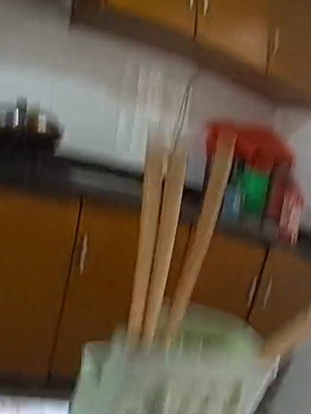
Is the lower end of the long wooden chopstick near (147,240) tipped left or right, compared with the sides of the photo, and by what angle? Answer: 7 degrees left.
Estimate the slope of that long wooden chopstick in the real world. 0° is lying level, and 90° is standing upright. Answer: 59 degrees.
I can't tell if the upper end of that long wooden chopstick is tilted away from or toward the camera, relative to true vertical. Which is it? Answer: Toward the camera.
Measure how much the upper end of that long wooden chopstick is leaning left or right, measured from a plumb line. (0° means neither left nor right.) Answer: 5 degrees left.
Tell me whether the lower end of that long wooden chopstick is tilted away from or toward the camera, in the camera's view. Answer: Away from the camera.
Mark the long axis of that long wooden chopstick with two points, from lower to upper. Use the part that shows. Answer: (130,347) and (157,133)
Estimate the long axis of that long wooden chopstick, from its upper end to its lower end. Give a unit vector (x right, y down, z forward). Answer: [-0.13, 0.82, 0.55]
